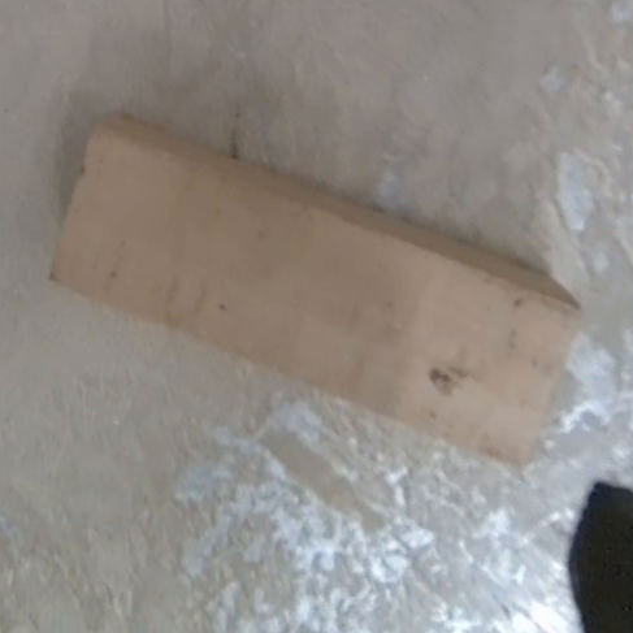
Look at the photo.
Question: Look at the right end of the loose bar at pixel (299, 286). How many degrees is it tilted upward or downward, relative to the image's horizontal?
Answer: Downward by 23°.

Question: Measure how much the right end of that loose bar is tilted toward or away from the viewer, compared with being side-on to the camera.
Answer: Away from the viewer by 7°.

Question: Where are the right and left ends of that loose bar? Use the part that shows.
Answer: (560, 396) and (70, 189)

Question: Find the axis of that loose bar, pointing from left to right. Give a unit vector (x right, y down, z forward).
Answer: (0.93, 0.34, 0.14)

